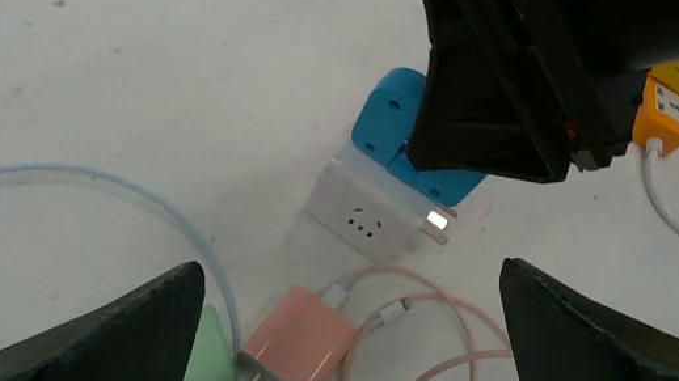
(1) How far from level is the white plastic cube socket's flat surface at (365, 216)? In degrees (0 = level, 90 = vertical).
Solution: 88°
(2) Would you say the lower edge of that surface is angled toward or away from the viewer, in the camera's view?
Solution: Away
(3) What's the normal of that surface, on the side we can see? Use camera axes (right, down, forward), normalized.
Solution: [-0.51, 0.66, -0.56]
